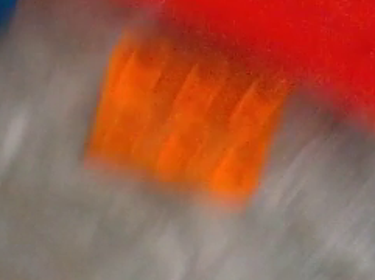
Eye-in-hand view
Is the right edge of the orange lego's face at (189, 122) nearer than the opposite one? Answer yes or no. no
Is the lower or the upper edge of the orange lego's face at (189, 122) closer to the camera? lower
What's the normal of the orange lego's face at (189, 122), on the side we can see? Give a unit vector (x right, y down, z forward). (0.30, -0.14, -0.94)
